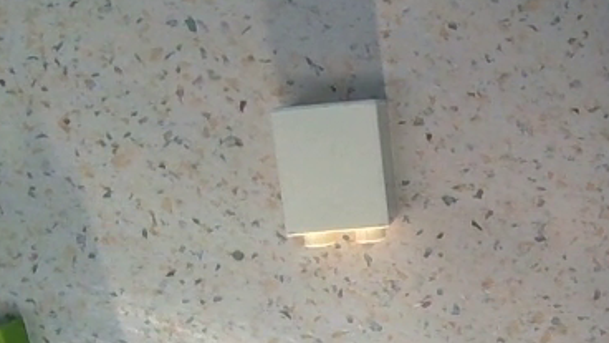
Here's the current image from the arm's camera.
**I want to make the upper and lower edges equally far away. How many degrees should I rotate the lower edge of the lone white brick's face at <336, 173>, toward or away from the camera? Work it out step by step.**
Normal (right, down, forward): (-0.29, 0.09, -0.95)
Result: Turn it toward the camera by 6 degrees.

